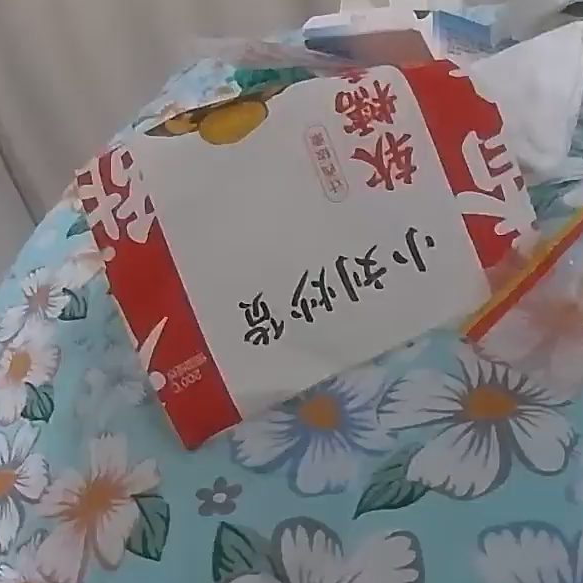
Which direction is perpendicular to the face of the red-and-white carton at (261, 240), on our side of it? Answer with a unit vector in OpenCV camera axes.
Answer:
x=-0.02, y=-0.07, z=-1.00
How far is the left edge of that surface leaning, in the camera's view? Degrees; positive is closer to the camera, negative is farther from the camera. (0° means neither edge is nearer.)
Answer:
-4
